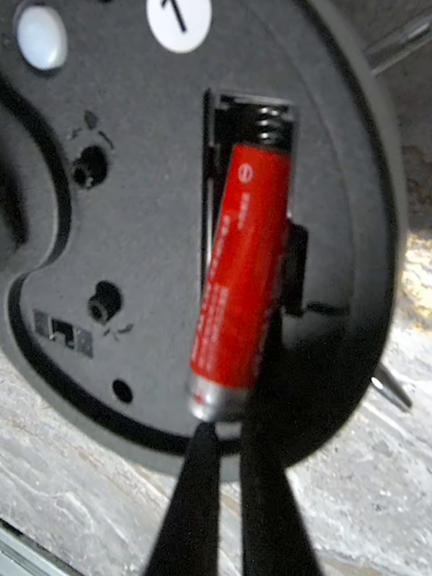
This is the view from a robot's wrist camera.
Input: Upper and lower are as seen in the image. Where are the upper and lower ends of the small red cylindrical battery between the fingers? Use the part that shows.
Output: <265, 146> and <215, 423>
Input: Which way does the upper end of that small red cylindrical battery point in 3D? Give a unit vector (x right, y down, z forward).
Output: [0.18, -0.94, -0.31]
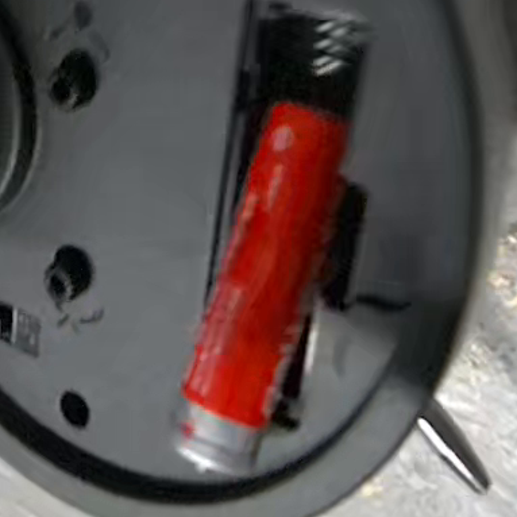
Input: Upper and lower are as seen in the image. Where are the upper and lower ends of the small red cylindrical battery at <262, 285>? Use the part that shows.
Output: <314, 108> and <207, 469>
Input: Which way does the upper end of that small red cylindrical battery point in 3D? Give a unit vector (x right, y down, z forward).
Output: [0.30, -0.93, -0.21]
